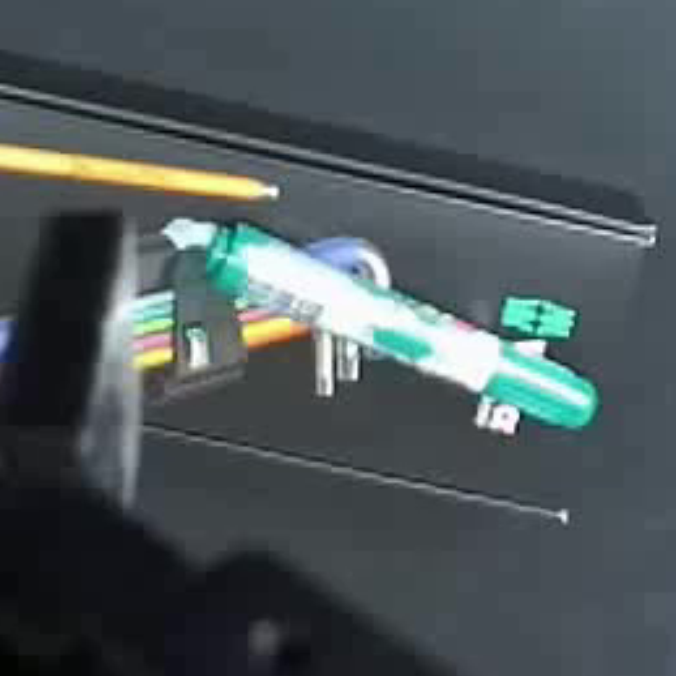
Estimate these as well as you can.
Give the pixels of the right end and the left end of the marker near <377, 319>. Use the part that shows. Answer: <594, 411> and <164, 229>
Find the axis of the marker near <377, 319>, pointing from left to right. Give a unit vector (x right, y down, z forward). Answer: x=0.91, y=0.38, z=0.19
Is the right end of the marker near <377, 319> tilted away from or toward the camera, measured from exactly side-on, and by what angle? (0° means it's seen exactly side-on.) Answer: away from the camera by 12°
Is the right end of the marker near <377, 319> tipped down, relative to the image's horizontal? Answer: yes
